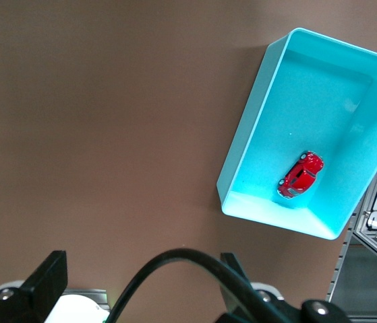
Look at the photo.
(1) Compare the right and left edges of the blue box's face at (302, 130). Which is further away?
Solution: right
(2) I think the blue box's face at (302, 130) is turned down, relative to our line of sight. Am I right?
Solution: yes
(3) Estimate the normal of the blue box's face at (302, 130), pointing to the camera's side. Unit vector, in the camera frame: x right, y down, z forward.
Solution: x=0.12, y=0.34, z=-0.93
